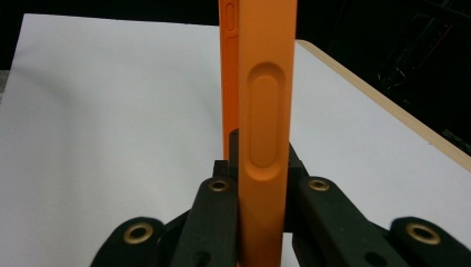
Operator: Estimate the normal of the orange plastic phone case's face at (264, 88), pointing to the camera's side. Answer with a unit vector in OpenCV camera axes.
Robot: [0.01, 0.30, -0.95]
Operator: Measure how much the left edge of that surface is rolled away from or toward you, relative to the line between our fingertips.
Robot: 0 deg
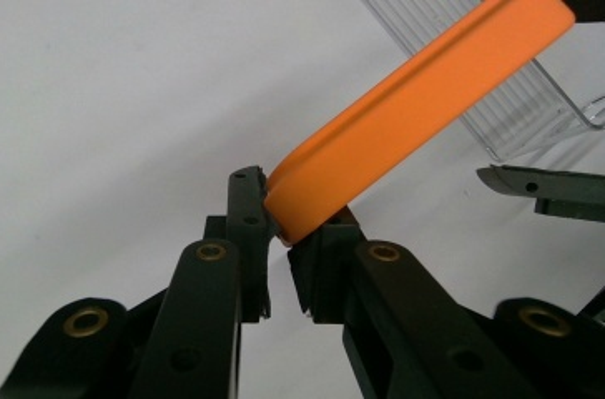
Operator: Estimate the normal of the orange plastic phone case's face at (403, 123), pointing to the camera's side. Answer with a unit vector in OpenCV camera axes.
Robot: [0.04, 0.14, -0.99]
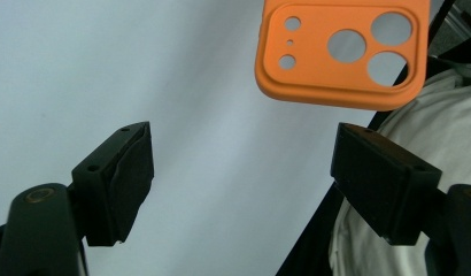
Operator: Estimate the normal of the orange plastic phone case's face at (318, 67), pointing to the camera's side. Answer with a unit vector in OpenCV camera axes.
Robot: [-0.14, -0.14, -0.98]
